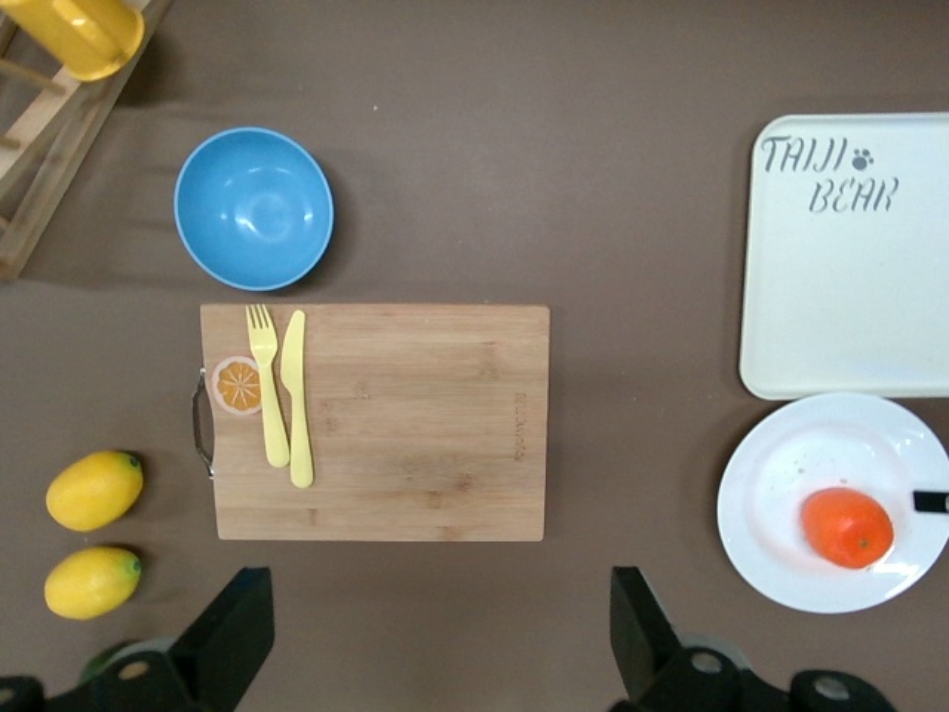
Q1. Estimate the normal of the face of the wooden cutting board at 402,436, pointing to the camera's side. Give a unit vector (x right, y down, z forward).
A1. x=0.00, y=0.16, z=-0.99

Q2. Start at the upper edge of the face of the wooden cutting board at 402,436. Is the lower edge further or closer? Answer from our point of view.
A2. Further.

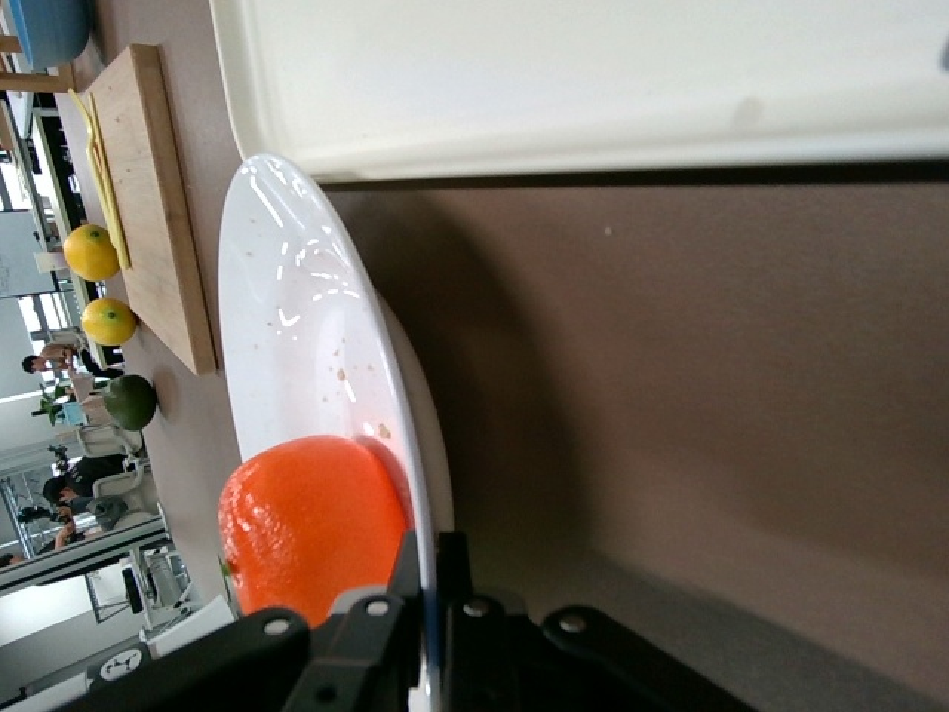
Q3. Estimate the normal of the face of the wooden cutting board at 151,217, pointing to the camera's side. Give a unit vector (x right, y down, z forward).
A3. x=-0.78, y=0.23, z=-0.59

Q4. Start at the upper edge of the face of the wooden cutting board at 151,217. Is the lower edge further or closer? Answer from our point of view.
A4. Further.

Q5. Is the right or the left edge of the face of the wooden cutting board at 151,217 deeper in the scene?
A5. The left edge.

